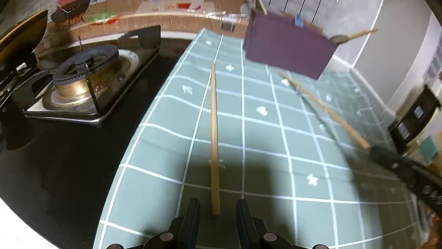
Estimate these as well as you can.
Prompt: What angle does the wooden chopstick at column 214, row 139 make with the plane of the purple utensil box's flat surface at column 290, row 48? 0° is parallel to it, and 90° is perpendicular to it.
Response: 87 deg.

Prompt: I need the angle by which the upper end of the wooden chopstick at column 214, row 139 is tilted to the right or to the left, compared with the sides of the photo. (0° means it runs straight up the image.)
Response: Left by 1 deg.

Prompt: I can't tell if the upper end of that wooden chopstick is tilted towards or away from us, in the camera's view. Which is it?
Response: Away.

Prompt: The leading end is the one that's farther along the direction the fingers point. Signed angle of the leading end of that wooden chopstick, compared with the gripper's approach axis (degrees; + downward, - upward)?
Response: -41

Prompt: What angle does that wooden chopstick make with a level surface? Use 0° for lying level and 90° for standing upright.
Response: 0 deg.

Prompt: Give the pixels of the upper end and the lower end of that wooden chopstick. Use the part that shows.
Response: column 213, row 63 and column 215, row 215

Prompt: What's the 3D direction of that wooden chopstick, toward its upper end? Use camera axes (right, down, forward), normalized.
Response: x=-0.04, y=-0.71, z=0.70

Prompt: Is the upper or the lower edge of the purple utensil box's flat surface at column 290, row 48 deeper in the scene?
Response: Lower.

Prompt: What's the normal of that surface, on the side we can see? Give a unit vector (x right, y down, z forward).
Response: x=0.01, y=0.74, z=-0.67

